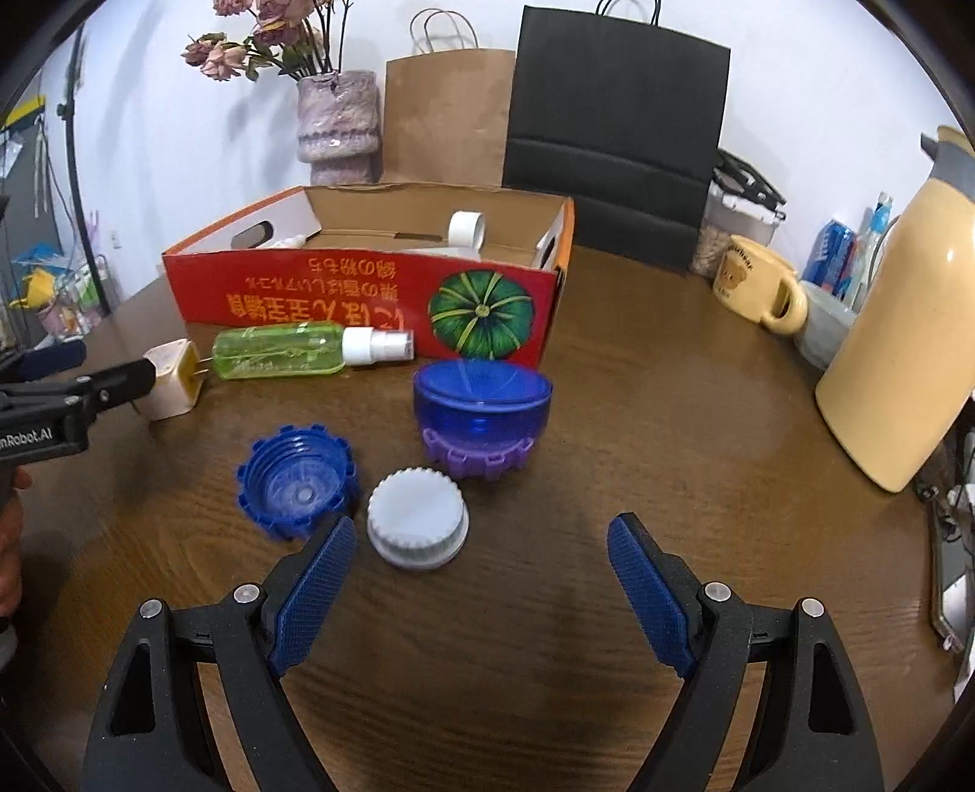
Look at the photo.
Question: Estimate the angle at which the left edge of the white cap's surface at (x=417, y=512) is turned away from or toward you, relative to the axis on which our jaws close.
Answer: 3° toward me

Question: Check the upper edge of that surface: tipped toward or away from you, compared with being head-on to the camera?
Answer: away from me

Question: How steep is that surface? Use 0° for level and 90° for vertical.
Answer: 4°

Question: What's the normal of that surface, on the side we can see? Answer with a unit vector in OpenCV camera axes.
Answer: (0.06, -0.70, -0.71)

